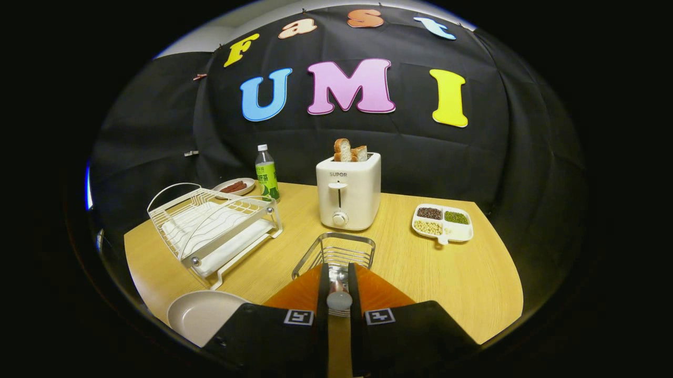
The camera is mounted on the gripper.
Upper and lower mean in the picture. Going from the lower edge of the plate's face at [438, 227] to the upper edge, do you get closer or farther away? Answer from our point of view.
Farther away

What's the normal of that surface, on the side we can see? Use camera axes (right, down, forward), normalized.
[-0.09, -0.90, -0.42]

